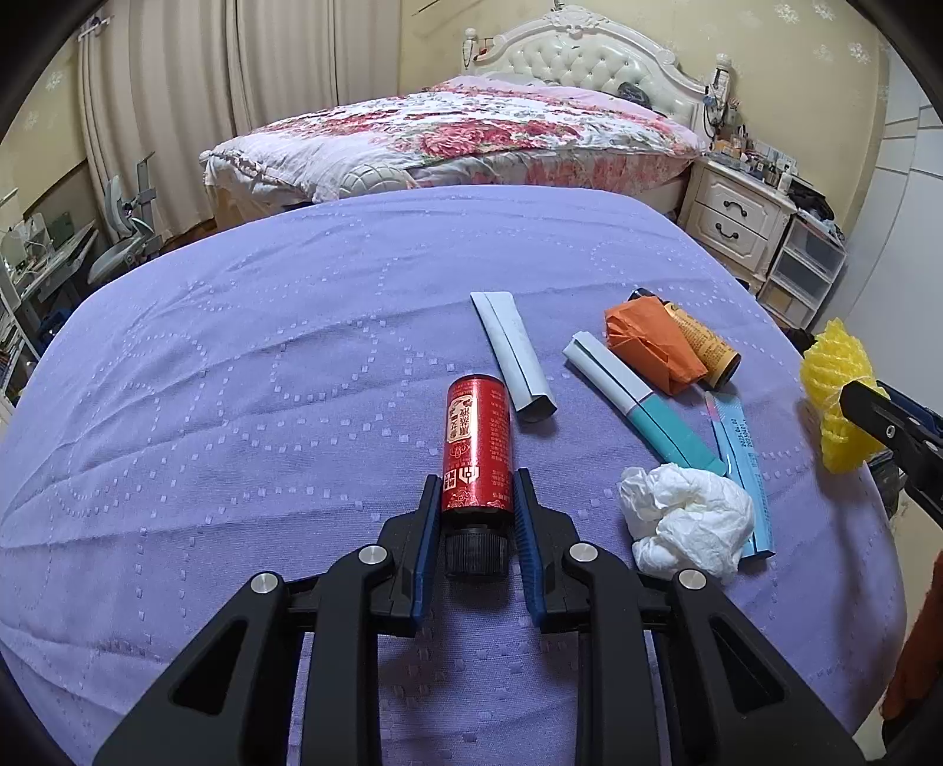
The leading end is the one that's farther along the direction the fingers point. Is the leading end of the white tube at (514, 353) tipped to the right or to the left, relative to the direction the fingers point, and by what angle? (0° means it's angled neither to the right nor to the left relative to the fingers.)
11° left
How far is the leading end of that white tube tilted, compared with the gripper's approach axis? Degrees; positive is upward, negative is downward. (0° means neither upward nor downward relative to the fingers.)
30
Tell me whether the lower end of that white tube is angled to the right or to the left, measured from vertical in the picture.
right
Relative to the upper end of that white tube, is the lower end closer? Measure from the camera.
yes
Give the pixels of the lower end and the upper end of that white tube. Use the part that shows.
(541, 420) and (486, 286)
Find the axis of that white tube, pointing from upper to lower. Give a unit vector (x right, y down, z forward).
x=0.16, y=0.68, z=-0.72
